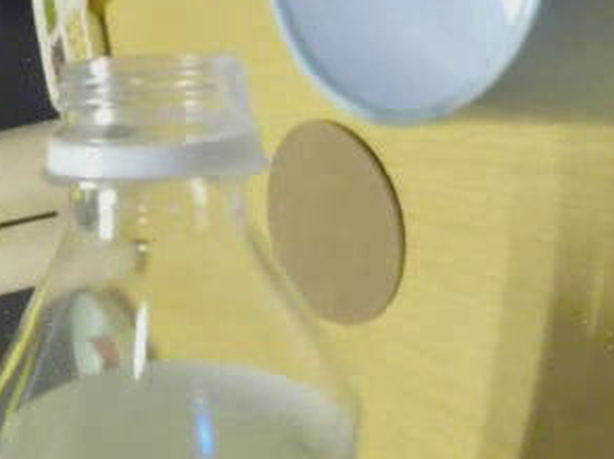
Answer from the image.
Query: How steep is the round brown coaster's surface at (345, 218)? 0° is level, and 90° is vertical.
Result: 7°
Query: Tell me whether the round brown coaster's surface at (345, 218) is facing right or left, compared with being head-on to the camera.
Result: left
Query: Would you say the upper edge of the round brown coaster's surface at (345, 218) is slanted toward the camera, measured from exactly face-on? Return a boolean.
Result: true
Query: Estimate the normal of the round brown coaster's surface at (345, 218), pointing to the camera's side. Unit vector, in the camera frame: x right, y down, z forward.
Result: [-0.83, 0.19, -0.52]
